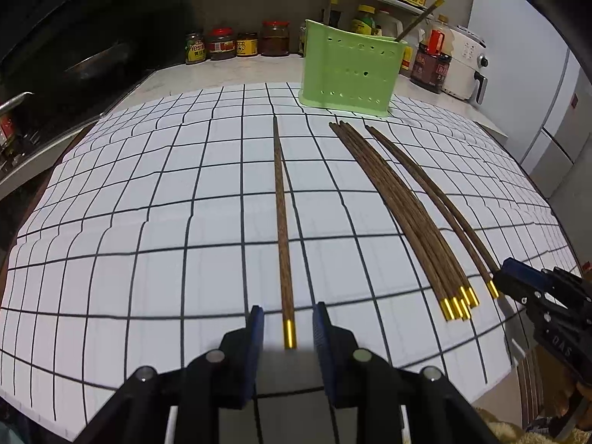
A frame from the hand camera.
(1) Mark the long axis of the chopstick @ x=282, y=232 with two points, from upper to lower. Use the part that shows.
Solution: x=275, y=115 and x=290, y=349
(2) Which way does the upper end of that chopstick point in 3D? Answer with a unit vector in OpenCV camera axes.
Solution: (-0.09, -0.77, 0.64)
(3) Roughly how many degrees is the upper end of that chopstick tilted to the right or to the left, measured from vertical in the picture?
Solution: to the left by 4 degrees
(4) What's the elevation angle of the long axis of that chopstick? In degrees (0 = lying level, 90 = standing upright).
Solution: 0 degrees
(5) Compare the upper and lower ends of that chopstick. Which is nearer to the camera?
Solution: the lower end
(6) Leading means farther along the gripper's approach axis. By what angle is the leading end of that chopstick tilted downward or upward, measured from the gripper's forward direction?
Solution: upward by 43 degrees
